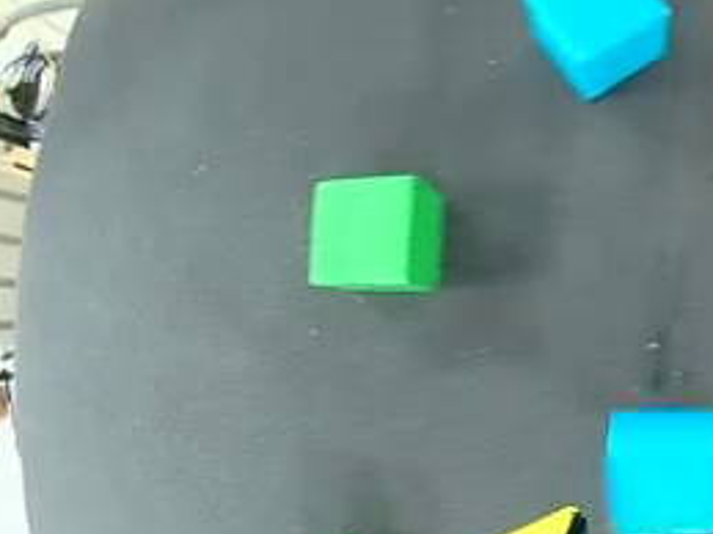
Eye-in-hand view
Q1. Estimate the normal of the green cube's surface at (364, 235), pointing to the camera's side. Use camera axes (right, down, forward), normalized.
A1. (-0.44, -0.06, -0.89)

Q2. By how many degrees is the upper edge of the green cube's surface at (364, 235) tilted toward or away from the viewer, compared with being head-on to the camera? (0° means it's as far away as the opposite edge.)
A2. 7 degrees away

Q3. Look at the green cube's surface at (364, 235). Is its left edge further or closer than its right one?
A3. further

